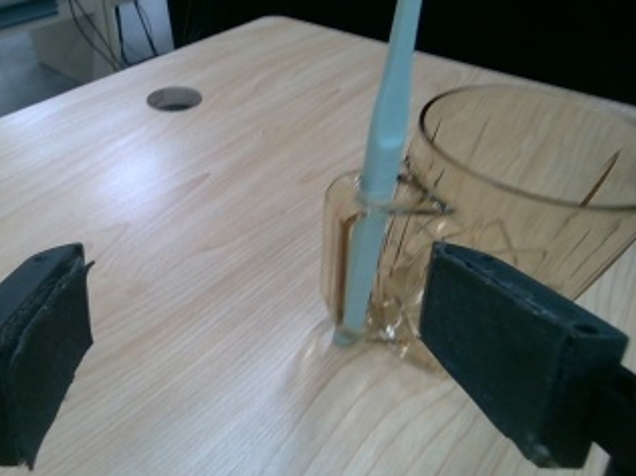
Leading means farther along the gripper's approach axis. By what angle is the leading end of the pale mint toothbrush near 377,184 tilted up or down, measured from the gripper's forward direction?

Down by 73°

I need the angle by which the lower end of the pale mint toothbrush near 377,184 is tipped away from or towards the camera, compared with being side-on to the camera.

Away by 30°

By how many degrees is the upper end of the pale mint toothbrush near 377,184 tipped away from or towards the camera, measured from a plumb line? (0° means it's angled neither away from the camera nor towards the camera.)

Away by 8°

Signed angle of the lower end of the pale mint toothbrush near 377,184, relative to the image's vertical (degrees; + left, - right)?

11

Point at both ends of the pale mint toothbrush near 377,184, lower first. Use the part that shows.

347,346 and 411,0

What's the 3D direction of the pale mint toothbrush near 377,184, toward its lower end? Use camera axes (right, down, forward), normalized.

(-0.09, 0.83, 0.55)

